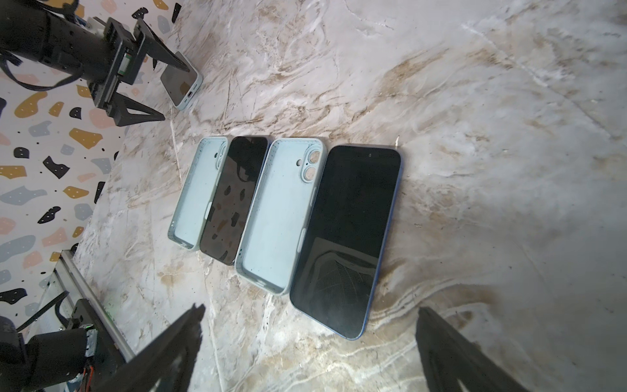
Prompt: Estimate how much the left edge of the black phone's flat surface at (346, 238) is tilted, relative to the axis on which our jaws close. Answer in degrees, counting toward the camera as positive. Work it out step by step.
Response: Normal (right, down, forward): (-0.48, -0.25, -0.84)
Line between the fingertips: (1.00, 0.00, 0.03)
Result: -30

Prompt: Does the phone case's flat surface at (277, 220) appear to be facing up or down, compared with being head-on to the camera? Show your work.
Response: Normal (right, down, forward): (-0.47, -0.27, -0.84)
Result: Up

